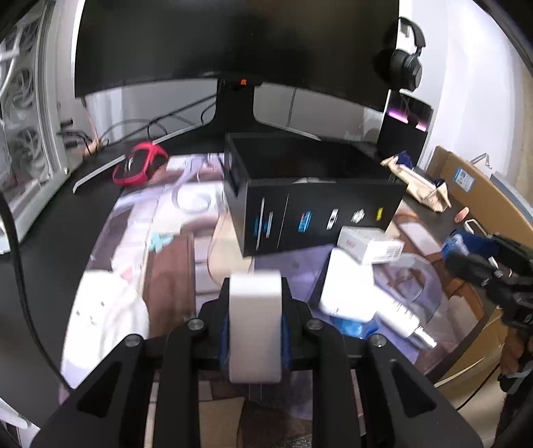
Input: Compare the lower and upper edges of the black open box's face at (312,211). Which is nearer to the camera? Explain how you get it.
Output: Normal (right, down, forward): (0.29, 0.62, -0.73)
Result: The upper edge
